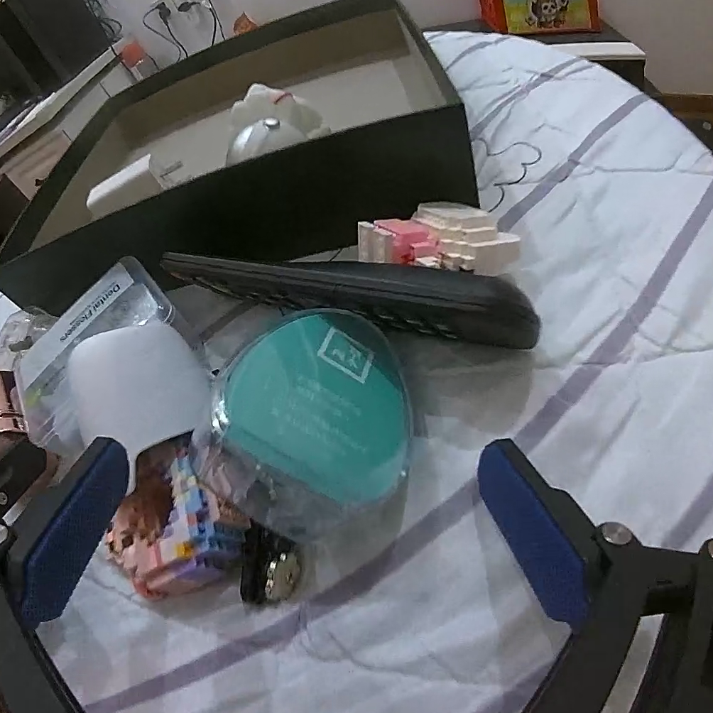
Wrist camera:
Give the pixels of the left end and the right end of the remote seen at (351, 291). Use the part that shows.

(160, 269) and (541, 317)

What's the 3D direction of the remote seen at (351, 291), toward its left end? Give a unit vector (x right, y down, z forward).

x=-0.88, y=-0.18, z=0.43

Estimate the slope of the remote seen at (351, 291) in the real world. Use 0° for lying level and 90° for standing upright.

2 degrees.

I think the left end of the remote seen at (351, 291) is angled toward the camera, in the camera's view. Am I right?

No.

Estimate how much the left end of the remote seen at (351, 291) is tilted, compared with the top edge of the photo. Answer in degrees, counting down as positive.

-7

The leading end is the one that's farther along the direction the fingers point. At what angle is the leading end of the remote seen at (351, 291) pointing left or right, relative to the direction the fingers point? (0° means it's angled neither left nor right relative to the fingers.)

55 degrees left.

